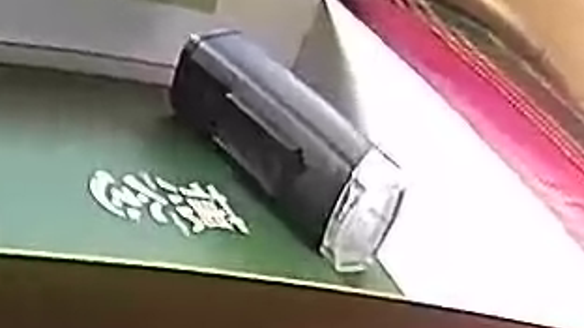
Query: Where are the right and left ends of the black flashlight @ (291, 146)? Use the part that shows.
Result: (393, 249) and (183, 48)
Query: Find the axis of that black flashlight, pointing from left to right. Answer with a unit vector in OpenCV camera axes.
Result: x=0.64, y=0.60, z=-0.48
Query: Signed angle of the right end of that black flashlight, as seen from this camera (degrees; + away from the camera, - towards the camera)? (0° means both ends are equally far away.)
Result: -30
